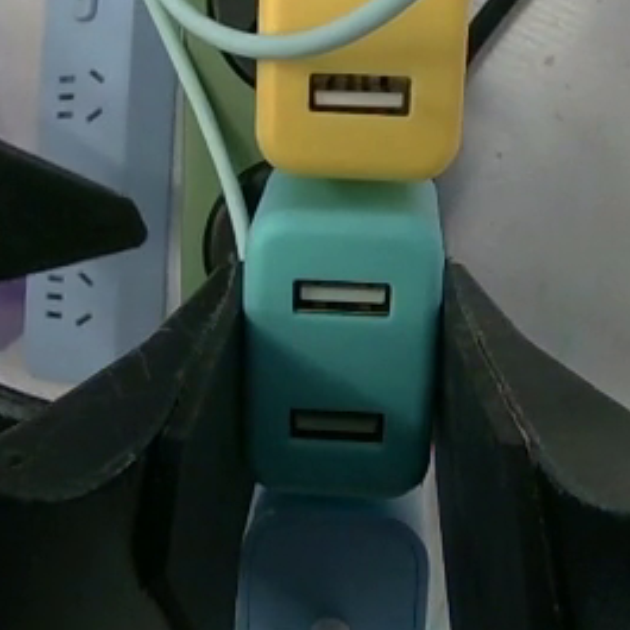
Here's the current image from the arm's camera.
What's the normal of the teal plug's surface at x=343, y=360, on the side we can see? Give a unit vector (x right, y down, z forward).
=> (-0.05, 0.33, -0.94)
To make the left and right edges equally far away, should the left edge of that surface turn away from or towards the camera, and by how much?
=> Turn it towards the camera by 1°.
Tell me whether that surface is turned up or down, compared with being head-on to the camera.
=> Down.
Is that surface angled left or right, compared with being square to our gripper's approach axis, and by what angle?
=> Left by 1°.
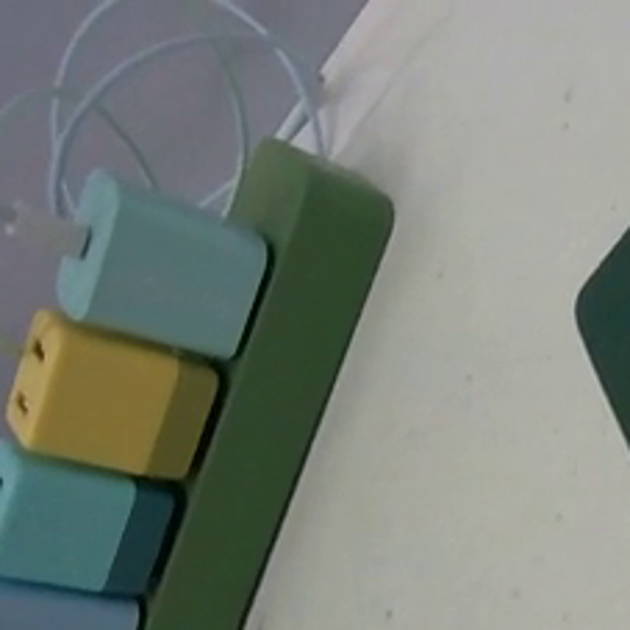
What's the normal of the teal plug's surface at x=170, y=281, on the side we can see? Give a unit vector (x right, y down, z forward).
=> (0.32, 0.31, -0.89)
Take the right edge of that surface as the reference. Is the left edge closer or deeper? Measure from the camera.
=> Closer.
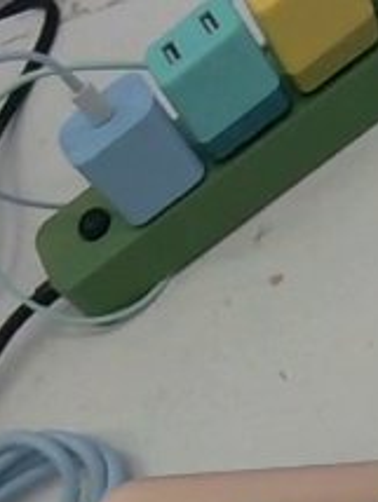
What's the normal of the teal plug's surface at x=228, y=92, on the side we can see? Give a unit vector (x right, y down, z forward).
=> (0.31, 0.58, -0.75)
